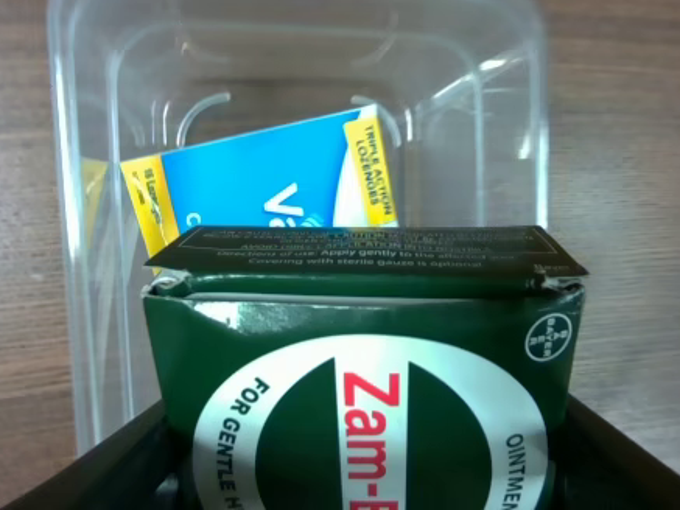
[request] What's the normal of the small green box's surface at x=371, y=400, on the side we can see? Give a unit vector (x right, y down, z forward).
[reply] [-0.09, 0.35, -0.93]
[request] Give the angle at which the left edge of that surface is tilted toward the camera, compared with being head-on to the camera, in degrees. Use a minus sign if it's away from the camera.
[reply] -2
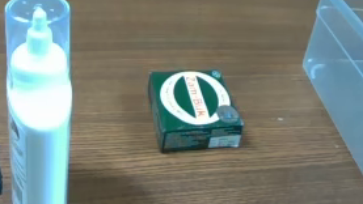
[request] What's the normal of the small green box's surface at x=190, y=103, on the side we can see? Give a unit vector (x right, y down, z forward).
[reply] [0.10, -0.69, -0.72]
